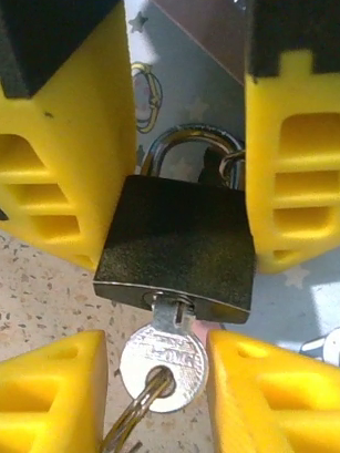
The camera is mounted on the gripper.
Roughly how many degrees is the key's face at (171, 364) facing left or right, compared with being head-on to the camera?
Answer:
left by 5 deg
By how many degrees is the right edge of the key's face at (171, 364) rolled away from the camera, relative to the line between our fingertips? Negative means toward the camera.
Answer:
-7
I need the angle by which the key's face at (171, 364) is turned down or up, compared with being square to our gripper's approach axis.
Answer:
up by 28 deg
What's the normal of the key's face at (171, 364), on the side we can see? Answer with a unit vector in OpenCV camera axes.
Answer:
(-0.08, 0.05, -1.00)
